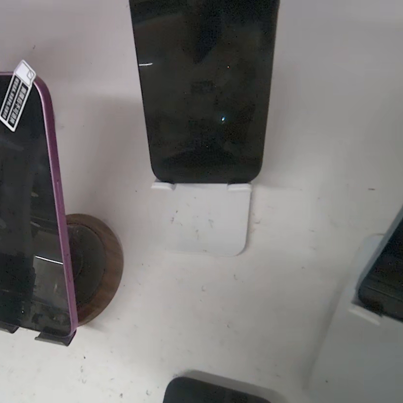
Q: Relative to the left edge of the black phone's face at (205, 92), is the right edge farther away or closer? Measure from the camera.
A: Closer
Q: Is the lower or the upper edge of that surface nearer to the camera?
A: Upper
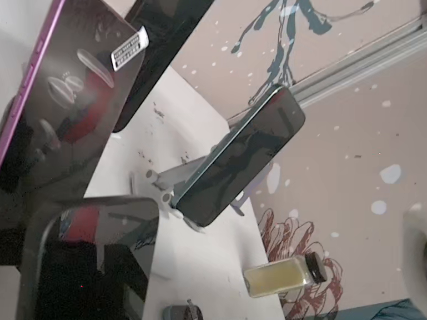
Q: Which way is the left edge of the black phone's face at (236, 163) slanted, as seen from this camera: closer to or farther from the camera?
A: Closer
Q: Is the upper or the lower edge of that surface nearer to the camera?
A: Upper
